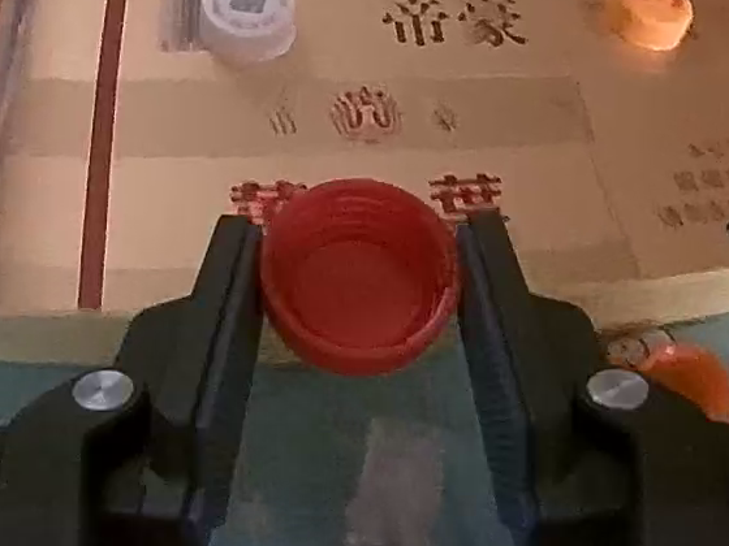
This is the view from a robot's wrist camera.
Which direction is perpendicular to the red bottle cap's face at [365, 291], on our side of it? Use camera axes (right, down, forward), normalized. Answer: x=-0.02, y=-0.29, z=-0.96
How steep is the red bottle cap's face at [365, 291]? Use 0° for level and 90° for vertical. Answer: 13°
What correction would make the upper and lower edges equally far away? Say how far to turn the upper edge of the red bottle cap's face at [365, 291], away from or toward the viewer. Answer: turn it toward the viewer by 15°
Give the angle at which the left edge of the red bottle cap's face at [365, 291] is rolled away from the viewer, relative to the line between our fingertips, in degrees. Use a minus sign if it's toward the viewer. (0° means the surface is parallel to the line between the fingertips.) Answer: 2
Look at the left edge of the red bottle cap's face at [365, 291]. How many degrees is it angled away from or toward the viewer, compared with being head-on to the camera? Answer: away by 1°
